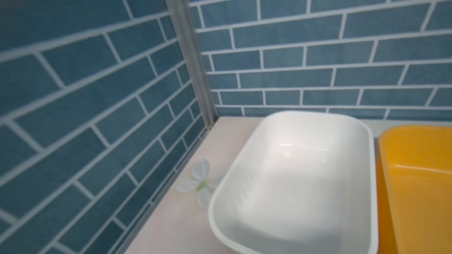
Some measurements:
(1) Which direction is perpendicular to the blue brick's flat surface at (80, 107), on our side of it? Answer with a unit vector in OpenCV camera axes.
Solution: x=0.93, y=0.05, z=-0.36
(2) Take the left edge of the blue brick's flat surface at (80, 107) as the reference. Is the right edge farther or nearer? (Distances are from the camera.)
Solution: Farther.
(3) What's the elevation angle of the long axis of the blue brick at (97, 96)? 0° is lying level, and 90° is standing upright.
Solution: 1 deg.
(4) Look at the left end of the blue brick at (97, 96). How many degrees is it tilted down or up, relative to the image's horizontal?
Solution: 30 deg down.
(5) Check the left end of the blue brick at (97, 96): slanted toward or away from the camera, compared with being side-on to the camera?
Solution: Toward the camera.
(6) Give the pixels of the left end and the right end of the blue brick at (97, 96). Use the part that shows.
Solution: (29, 136) and (151, 65)
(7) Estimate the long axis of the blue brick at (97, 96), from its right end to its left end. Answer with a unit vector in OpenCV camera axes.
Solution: x=-0.33, y=0.54, z=-0.78
